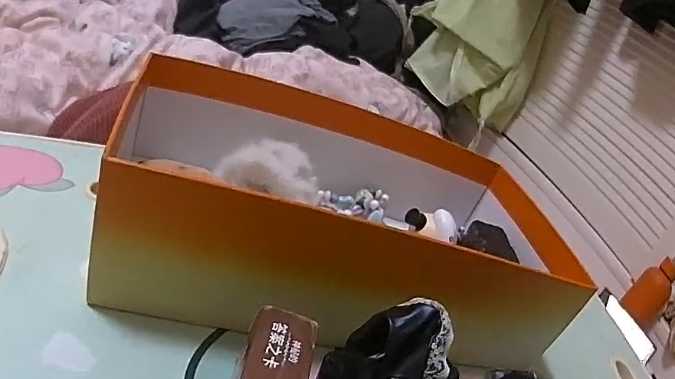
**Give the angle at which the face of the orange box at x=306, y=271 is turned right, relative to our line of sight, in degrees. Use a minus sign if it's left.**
11

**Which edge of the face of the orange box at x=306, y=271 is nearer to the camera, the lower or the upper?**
upper

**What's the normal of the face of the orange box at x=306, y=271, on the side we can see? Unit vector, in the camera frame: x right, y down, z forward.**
x=0.20, y=0.54, z=-0.82

